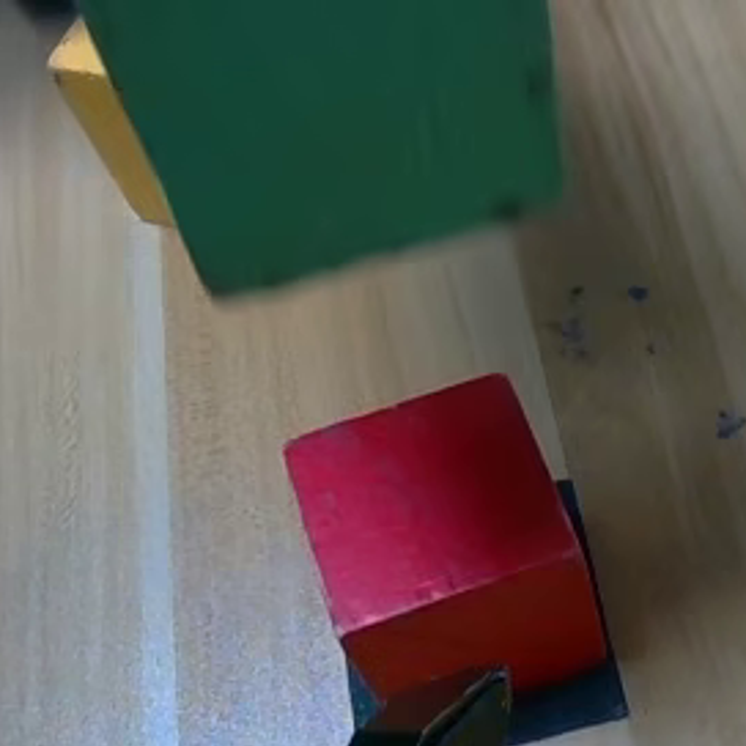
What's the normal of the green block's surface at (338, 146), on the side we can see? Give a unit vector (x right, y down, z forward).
(0.13, 0.56, -0.82)
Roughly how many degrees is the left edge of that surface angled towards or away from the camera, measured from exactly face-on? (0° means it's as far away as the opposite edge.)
6 degrees towards
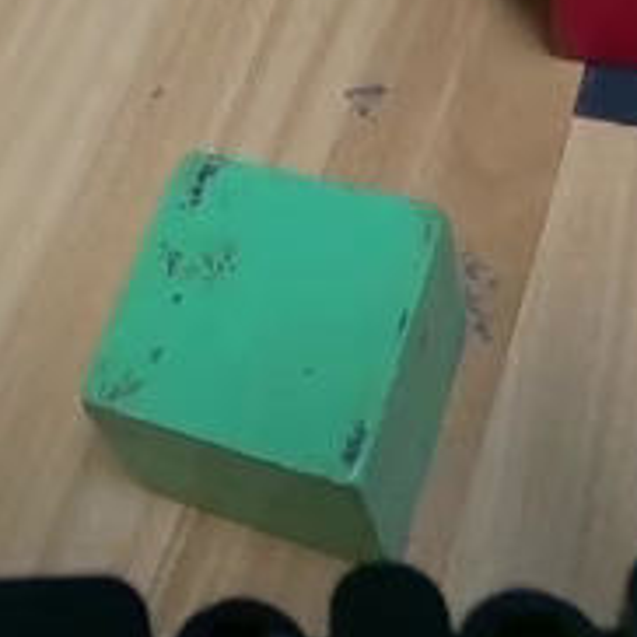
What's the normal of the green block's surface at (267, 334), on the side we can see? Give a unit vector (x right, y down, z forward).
(-0.13, -0.40, -0.91)
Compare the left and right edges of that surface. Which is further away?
Left
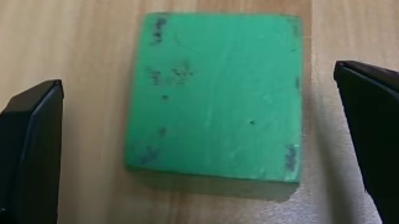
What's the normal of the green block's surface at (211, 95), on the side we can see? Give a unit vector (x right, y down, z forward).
(-0.07, -0.28, -0.96)
